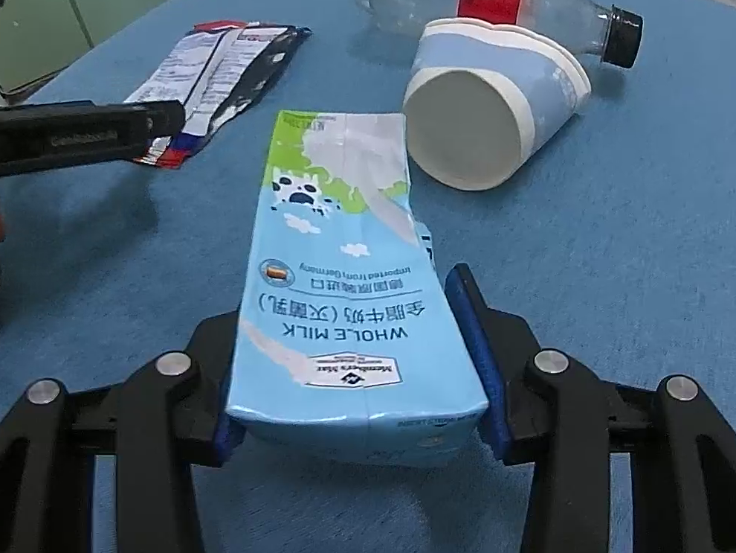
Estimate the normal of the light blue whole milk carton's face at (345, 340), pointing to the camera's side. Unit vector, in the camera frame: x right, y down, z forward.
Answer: (0.09, -0.78, -0.62)
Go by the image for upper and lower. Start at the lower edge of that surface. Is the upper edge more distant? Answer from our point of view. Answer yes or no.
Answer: Yes
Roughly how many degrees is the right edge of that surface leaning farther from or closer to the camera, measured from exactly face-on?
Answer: Farther by 5°
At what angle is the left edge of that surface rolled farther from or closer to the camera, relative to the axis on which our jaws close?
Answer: Closer by 5°
